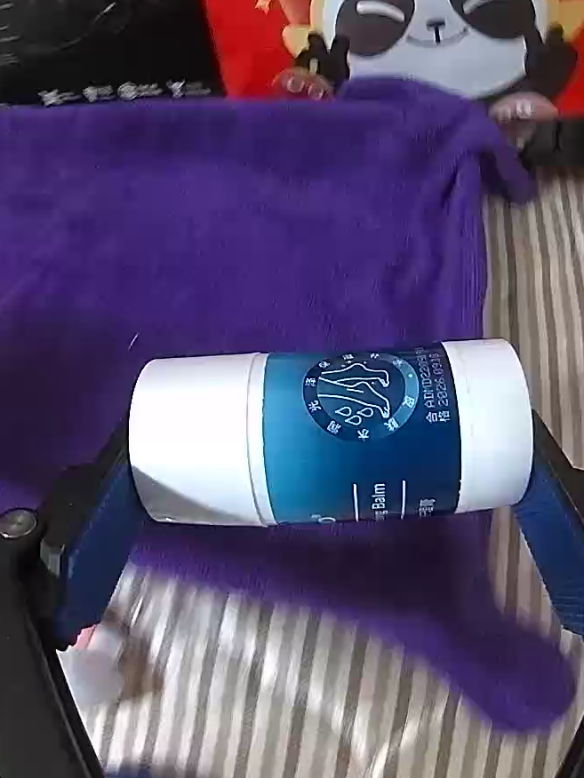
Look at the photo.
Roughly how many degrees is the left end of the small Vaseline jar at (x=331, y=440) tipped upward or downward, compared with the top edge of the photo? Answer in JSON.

{"direction": "down", "degrees": 5}

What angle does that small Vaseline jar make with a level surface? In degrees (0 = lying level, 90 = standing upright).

1°

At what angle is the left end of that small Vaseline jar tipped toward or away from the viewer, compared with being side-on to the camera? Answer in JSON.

{"direction": "away", "degrees": 3}

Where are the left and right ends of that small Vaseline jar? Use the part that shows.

(x=129, y=449) and (x=531, y=415)

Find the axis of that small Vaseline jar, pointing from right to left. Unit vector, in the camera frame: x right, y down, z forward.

(-0.99, 0.08, 0.11)

